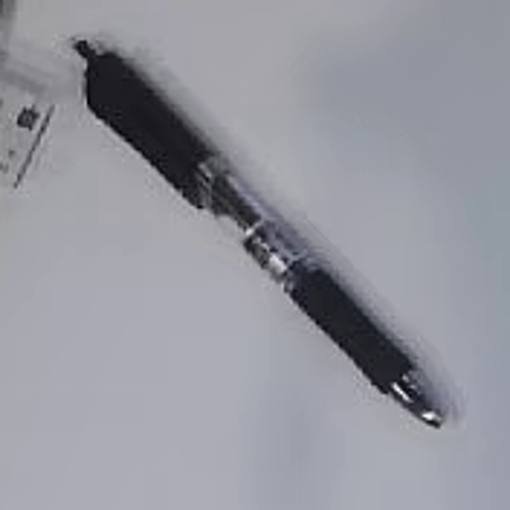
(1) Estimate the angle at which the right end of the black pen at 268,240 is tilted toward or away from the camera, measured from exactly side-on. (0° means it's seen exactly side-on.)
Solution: 21° toward
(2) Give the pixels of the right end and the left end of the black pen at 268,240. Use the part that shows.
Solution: 447,419 and 72,45
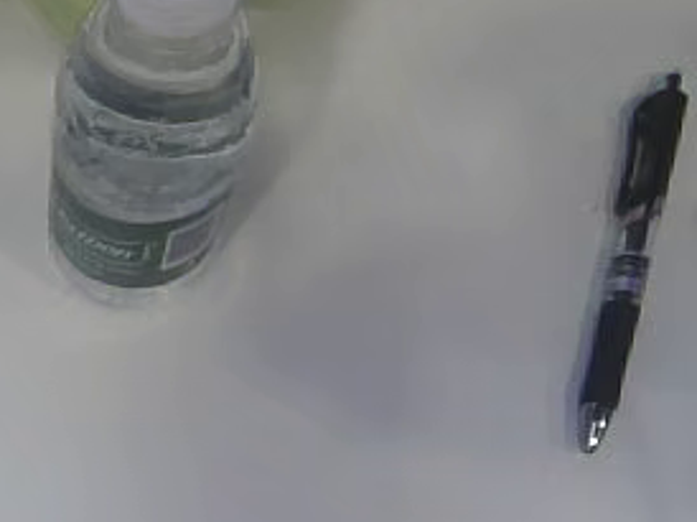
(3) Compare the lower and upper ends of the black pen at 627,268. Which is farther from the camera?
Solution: Upper
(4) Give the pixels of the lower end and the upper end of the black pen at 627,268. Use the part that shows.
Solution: 587,452 and 669,74
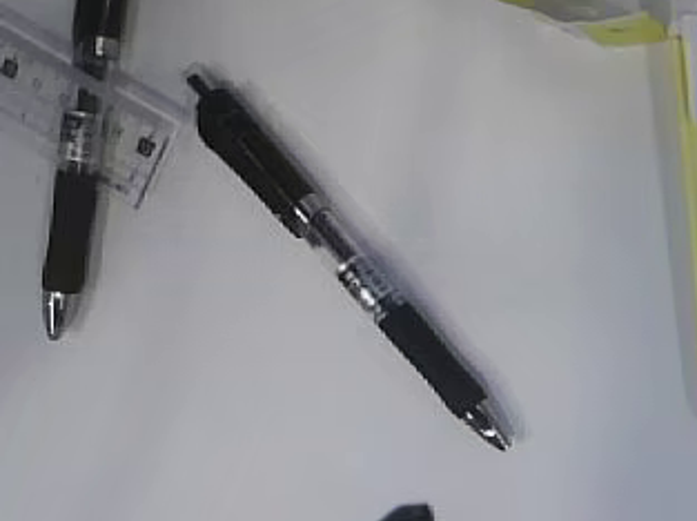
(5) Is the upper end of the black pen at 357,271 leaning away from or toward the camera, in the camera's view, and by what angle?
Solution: 14° away
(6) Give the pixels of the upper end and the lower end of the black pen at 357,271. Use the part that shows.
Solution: 186,79 and 511,444
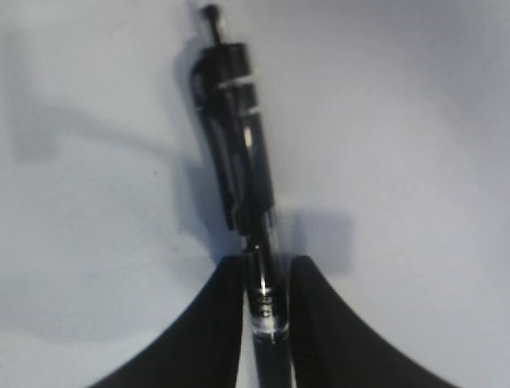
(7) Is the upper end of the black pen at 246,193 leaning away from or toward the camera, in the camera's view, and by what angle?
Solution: 18° toward
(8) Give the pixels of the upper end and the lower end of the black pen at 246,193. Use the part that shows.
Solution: 209,5 and 283,387
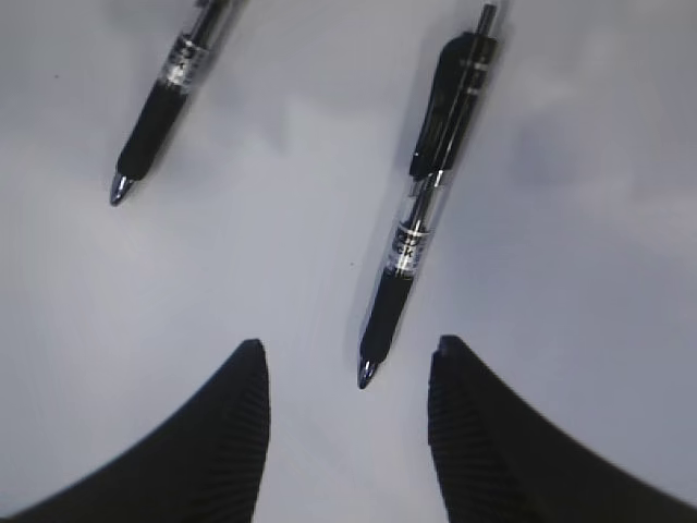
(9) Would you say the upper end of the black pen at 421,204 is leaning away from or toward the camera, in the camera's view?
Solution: Toward
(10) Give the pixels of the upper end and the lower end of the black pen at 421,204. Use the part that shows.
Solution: 484,1 and 363,389
